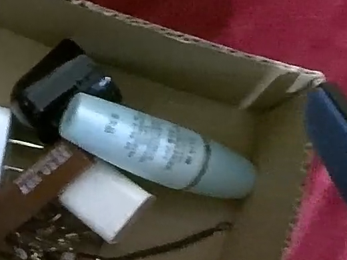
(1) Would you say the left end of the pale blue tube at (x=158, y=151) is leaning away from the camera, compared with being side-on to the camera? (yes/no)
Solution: No
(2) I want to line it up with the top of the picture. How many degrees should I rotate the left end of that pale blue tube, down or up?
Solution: Turn it 22 degrees down
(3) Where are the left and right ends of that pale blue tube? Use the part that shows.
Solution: (x=65, y=110) and (x=253, y=185)
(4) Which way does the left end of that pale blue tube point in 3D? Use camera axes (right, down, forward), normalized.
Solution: x=-0.83, y=-0.37, z=-0.41
